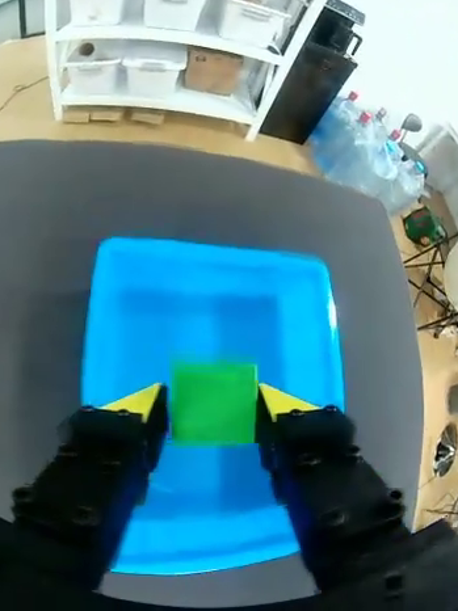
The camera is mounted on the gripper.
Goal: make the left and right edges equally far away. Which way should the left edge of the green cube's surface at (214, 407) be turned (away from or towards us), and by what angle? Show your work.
Normal (right, down, forward): (0.08, -0.15, -0.98)
Result: turn it away from us by 2 degrees
